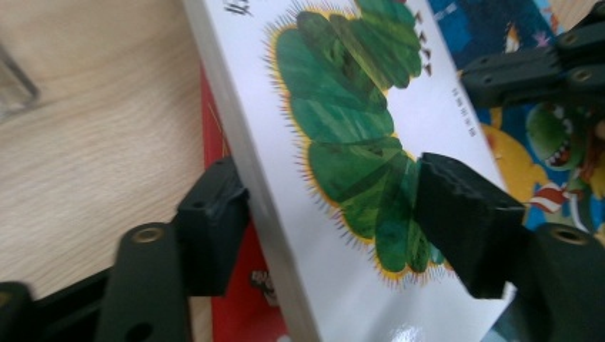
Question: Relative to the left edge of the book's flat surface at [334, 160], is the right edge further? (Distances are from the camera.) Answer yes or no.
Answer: Yes

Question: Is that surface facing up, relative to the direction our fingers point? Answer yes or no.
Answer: Yes

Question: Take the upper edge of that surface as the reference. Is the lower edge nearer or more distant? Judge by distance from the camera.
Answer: Nearer

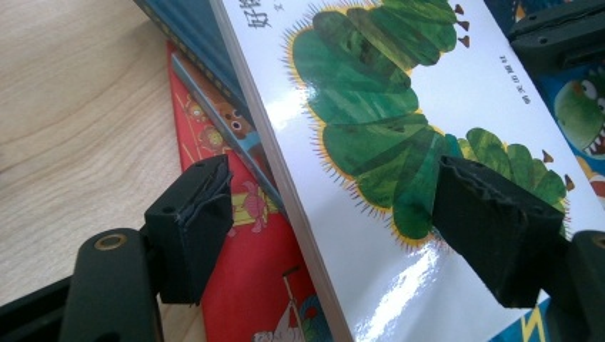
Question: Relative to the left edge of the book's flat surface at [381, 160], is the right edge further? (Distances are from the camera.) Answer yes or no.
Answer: Yes

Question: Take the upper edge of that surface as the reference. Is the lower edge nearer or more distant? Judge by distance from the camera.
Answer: Nearer

